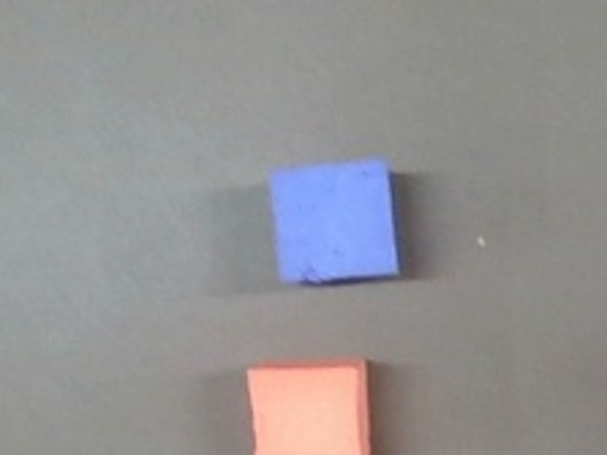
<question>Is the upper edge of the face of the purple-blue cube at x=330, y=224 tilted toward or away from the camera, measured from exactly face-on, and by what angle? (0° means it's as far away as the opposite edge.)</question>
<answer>away by 2°</answer>
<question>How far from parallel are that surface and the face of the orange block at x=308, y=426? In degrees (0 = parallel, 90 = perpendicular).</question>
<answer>2°</answer>
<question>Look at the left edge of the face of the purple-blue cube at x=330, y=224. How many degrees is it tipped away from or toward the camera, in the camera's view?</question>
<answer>away by 4°</answer>
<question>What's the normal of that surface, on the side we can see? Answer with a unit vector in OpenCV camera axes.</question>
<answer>[-0.09, -0.03, -1.00]</answer>
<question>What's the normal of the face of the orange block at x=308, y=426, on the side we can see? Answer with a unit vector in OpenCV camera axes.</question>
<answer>[-0.10, -0.06, -0.99]</answer>
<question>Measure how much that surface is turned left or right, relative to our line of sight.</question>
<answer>left by 5°</answer>
